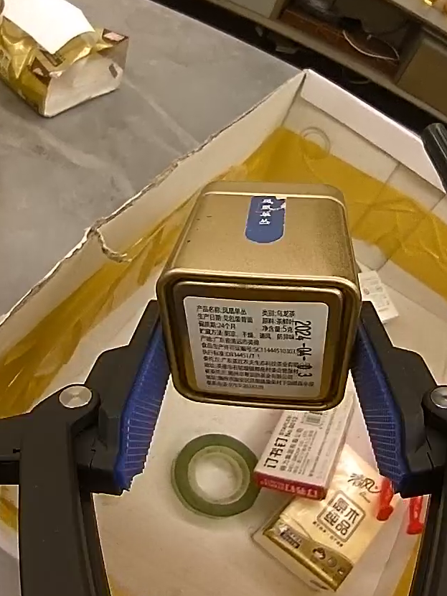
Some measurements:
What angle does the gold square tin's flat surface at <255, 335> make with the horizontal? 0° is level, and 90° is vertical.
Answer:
70°
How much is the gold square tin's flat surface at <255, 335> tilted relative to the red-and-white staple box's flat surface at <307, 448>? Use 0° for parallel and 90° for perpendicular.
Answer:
88°
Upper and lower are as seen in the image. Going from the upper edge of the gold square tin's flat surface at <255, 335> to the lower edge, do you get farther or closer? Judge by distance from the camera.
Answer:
farther
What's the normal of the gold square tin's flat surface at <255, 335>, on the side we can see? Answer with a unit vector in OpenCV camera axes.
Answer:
[-0.15, 0.54, -0.83]
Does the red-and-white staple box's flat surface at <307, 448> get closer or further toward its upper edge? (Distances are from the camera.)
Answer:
further
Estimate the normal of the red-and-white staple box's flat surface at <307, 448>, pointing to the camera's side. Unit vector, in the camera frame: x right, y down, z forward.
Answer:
[-0.06, -0.82, -0.57]
